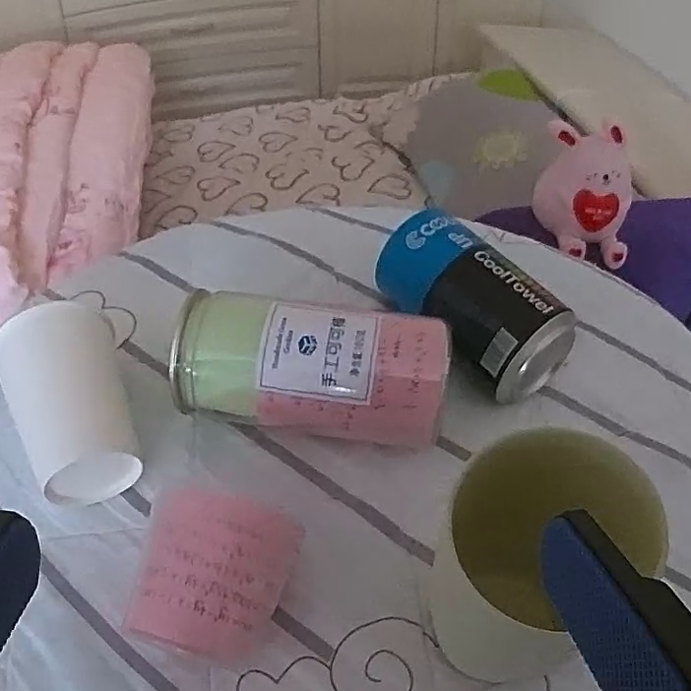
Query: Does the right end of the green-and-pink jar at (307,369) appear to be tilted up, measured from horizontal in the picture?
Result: No
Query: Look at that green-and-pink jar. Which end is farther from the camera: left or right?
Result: Left
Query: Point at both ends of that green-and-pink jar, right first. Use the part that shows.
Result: (446,393) and (168,345)
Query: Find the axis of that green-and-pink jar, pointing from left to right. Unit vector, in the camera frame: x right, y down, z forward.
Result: (0.98, 0.16, -0.09)
